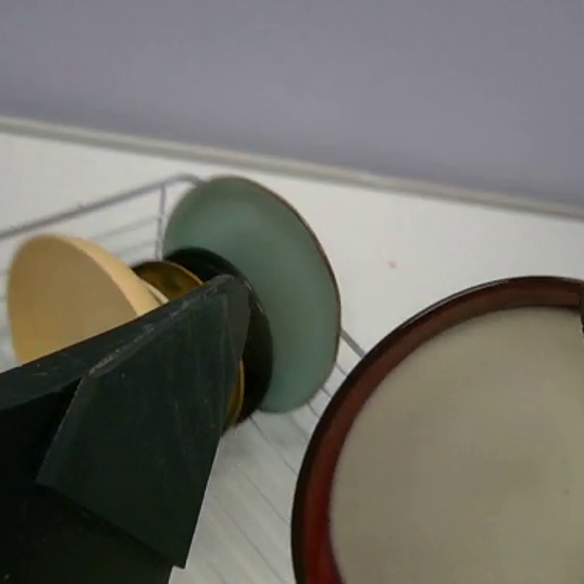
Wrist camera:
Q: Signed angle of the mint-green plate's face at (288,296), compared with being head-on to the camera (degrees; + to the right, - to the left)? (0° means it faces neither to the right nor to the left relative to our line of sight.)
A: -37
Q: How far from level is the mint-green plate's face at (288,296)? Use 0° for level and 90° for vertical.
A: 74 deg
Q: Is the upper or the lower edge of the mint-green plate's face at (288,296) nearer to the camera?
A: Upper
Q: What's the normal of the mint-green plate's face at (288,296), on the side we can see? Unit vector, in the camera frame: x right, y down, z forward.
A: [-0.57, 0.26, -0.77]
